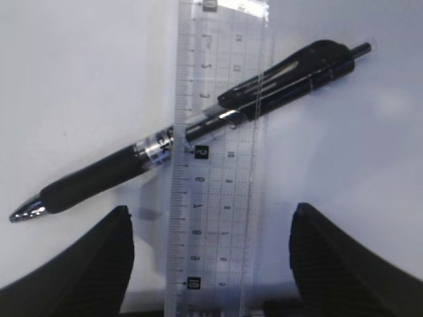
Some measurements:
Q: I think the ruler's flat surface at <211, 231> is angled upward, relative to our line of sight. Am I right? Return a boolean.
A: False
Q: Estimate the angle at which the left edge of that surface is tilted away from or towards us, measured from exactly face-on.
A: Towards us by 6°.
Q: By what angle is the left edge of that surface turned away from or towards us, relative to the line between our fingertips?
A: Towards us by 4°.
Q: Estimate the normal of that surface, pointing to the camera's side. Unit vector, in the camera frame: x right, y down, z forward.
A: x=0.09, y=0.14, z=-0.99
